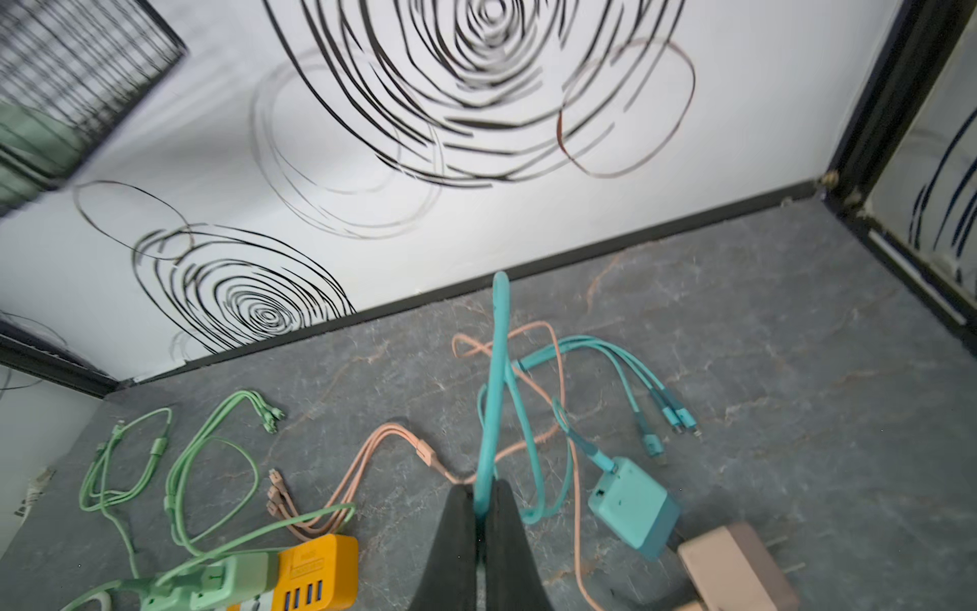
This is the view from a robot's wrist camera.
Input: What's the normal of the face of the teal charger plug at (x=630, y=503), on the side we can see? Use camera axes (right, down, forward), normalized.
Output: x=-0.21, y=-0.51, z=-0.83
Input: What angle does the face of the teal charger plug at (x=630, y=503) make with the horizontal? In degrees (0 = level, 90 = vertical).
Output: 9°
